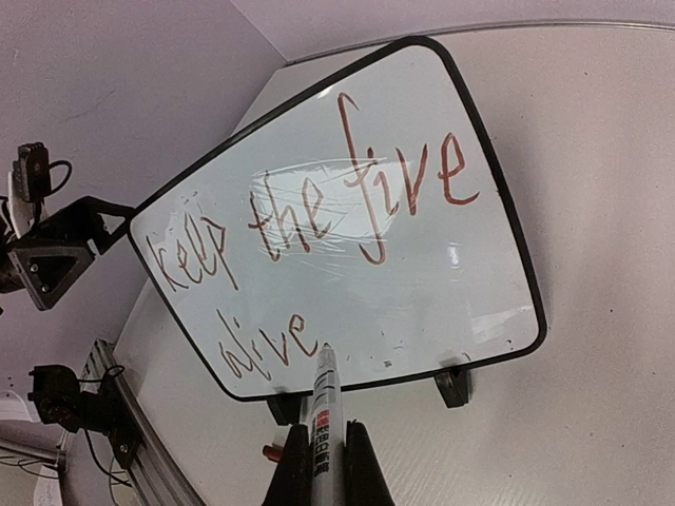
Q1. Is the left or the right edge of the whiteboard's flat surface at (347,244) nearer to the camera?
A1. right

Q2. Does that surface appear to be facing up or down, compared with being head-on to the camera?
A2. down

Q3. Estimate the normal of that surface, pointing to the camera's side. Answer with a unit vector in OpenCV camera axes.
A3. [-0.29, 0.44, -0.85]

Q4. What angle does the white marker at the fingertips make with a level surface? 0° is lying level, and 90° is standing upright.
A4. 42°

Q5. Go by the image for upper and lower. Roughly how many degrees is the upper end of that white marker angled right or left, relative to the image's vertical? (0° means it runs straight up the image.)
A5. 0°

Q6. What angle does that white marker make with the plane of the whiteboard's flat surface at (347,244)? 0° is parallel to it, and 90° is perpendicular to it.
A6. 60°

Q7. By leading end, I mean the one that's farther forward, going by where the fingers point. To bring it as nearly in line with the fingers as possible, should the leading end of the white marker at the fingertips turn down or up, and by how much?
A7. turn it 23° up

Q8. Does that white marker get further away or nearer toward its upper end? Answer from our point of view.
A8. further away

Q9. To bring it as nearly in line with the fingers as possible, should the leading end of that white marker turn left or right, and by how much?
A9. 0°

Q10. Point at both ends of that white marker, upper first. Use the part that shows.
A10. (327,344) and (328,505)

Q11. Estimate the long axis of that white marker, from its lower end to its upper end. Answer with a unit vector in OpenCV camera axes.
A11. [-0.03, -0.06, 1.00]

